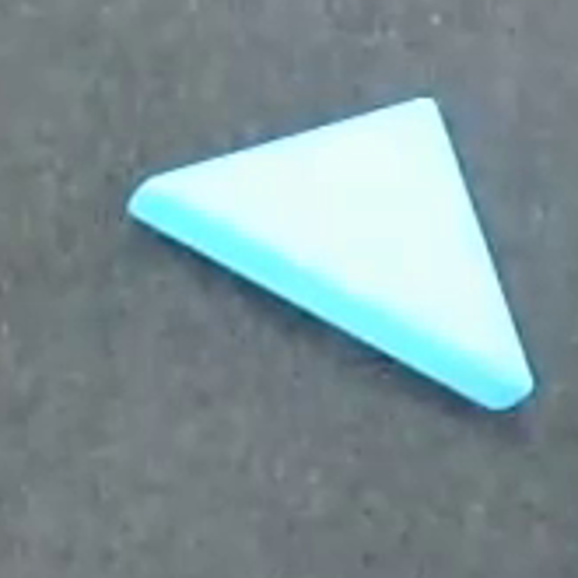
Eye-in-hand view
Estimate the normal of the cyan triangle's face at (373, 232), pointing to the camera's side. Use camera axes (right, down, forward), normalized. (0.30, -0.21, -0.93)
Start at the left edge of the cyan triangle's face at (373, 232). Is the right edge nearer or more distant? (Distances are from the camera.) more distant
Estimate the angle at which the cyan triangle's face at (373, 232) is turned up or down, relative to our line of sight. up by 15 degrees
